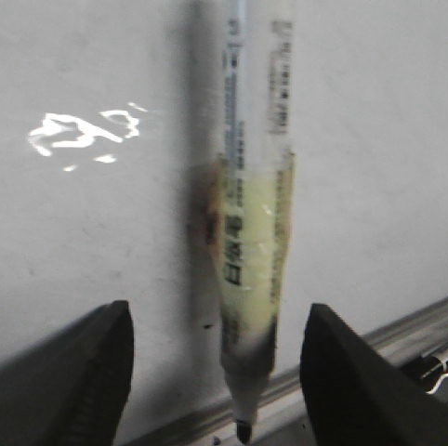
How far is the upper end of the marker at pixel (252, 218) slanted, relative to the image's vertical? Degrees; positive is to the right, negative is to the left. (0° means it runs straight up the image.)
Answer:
3
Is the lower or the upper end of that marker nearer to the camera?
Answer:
upper
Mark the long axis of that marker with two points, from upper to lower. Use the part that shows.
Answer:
(262, 0) and (242, 442)
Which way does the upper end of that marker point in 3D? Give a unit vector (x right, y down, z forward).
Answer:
(0.03, -0.96, -0.26)
